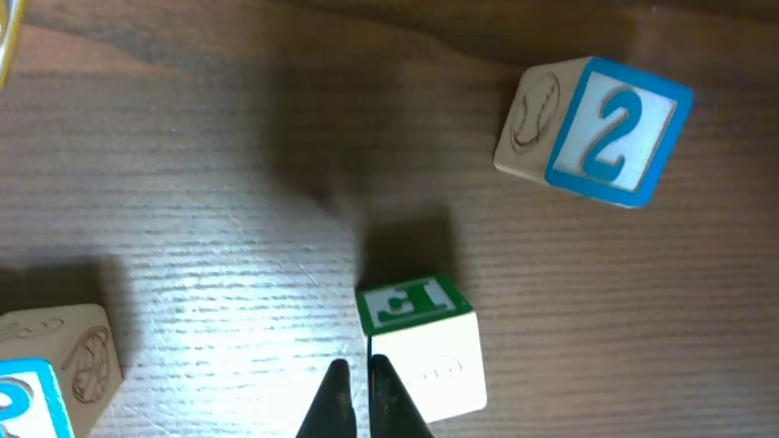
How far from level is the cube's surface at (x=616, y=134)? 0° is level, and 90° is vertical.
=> 1°.
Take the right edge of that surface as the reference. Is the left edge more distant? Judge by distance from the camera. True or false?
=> False.
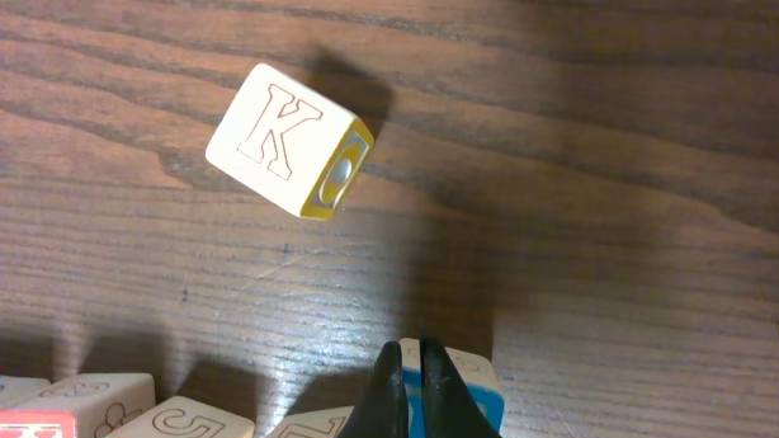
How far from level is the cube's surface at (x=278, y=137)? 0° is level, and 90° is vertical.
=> 0°.
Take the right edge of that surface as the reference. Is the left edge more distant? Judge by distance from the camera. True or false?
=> True.
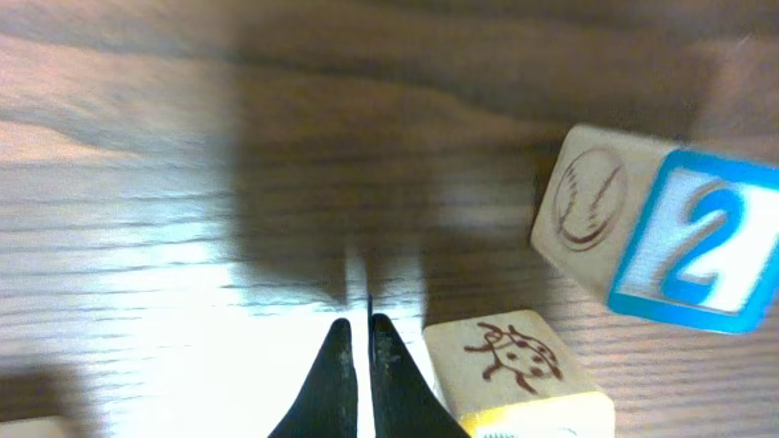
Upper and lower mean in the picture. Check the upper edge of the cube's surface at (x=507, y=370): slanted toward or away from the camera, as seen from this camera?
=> Away.
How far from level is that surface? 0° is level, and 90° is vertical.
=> 90°.
